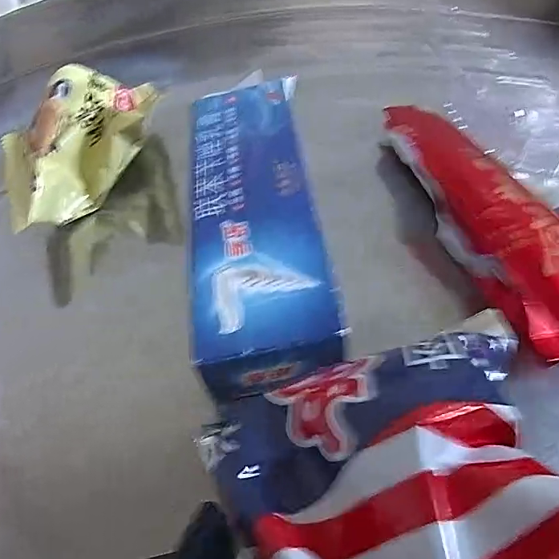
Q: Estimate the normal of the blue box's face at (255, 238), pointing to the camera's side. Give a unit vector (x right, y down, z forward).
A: [-0.12, -0.62, -0.78]
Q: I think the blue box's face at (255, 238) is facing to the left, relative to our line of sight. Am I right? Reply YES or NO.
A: YES
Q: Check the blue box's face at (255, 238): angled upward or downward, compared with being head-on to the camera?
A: Up
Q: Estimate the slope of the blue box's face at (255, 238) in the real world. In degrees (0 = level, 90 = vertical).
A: 5 degrees
